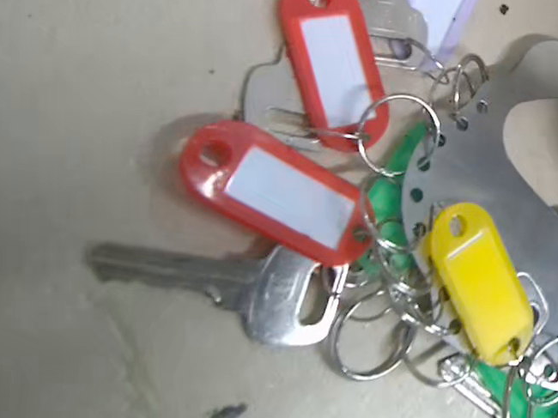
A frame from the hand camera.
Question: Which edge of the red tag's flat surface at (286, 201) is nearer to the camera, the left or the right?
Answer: Left.

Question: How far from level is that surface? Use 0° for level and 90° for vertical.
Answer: 6 degrees.

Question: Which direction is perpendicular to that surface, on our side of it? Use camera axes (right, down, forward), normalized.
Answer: x=0.35, y=-0.01, z=-0.94

